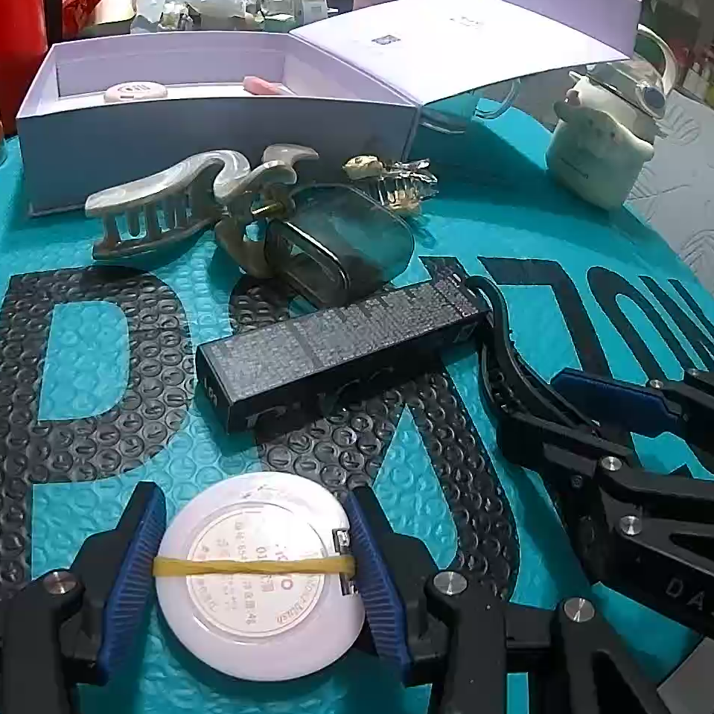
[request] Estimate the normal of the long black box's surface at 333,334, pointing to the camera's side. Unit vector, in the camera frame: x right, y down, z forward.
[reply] x=0.27, y=-0.65, z=-0.71
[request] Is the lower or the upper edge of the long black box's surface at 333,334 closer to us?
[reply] lower
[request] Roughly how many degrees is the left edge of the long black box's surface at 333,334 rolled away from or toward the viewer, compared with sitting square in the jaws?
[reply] 4 degrees toward
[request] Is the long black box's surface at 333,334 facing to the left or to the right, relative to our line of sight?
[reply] right
